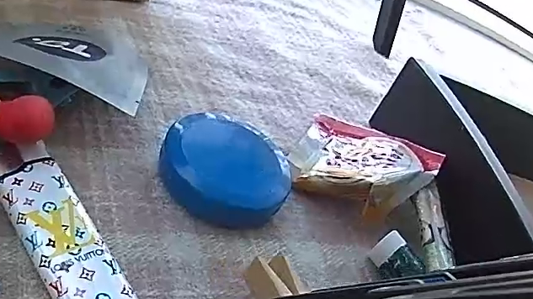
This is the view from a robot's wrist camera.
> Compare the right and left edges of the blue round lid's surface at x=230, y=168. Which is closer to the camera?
Left.
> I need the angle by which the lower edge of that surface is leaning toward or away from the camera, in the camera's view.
44 deg toward.
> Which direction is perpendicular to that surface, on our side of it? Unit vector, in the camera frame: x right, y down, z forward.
(0.42, -0.67, -0.61)
